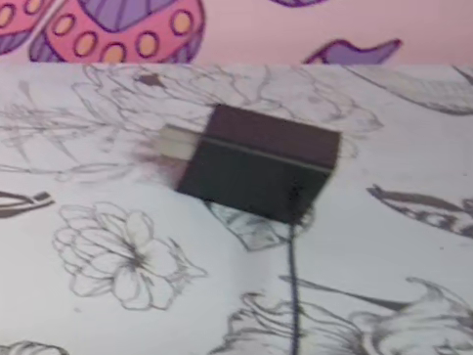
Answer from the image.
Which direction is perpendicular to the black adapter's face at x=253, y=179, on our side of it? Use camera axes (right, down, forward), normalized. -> [-0.10, 0.44, -0.89]
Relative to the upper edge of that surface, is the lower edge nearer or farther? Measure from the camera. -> Farther
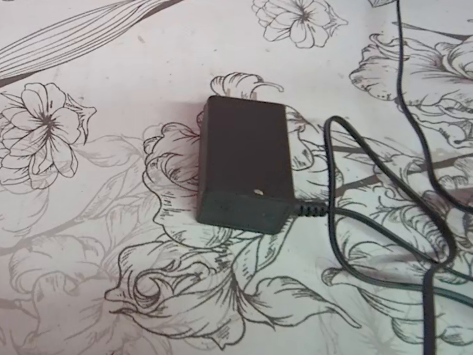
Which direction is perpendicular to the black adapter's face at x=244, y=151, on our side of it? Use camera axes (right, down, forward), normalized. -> [0.21, -0.56, -0.80]
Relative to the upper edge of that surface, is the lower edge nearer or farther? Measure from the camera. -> Nearer
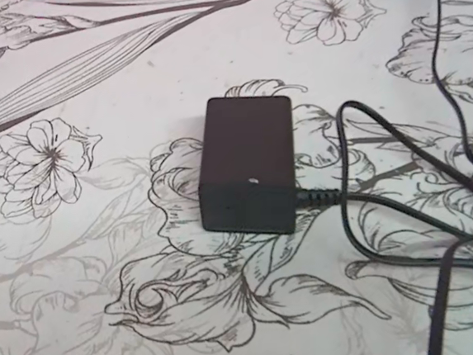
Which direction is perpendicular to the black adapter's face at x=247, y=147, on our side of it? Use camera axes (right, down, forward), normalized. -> [-0.04, -0.70, -0.72]
